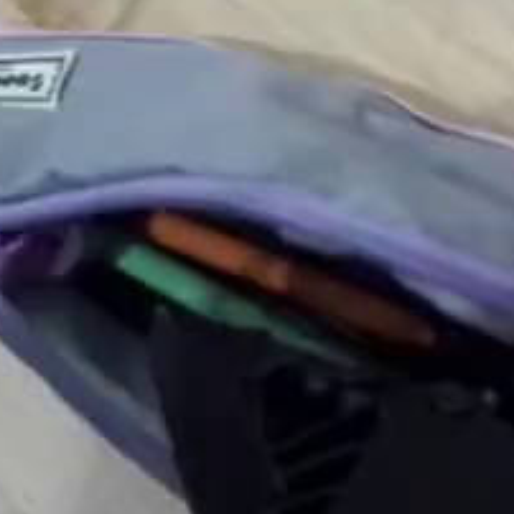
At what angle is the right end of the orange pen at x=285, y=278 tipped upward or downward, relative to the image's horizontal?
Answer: downward by 23°
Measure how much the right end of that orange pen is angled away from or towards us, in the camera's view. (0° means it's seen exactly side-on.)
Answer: away from us by 2°
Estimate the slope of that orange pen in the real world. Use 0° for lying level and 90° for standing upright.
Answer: 15°
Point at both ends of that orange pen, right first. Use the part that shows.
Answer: x=435, y=341 and x=149, y=220
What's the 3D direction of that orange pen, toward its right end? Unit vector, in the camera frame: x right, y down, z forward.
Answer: (0.91, 0.41, 0.01)
